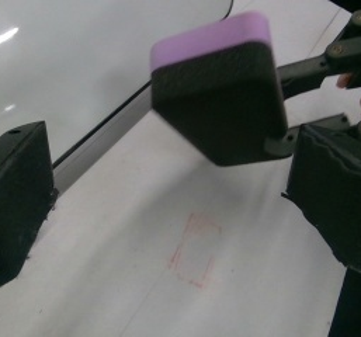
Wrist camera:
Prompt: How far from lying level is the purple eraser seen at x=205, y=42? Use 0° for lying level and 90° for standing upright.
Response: 41 degrees.

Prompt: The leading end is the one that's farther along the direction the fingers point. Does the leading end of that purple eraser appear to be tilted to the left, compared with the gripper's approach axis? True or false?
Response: True.

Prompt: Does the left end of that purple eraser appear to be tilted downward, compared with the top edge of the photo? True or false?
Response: True.

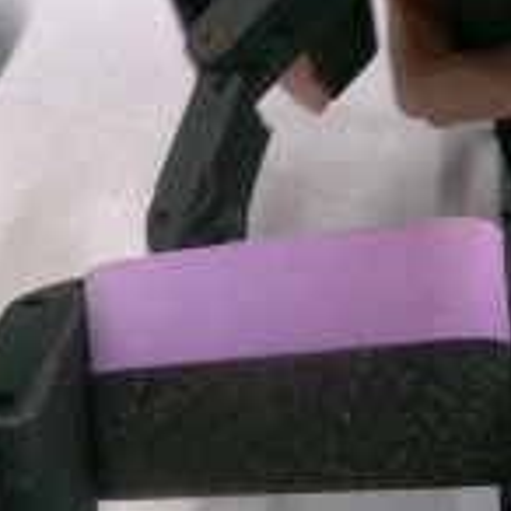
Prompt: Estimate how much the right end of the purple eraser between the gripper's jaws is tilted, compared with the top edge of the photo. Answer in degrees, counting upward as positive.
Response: 7

